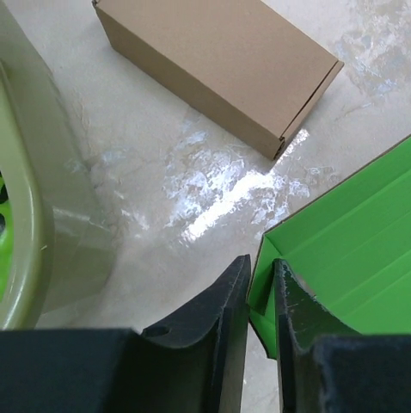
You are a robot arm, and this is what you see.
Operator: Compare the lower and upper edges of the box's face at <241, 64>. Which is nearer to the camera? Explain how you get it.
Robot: Normal (right, down, forward): [-0.03, -0.16, -0.99]
Result: lower
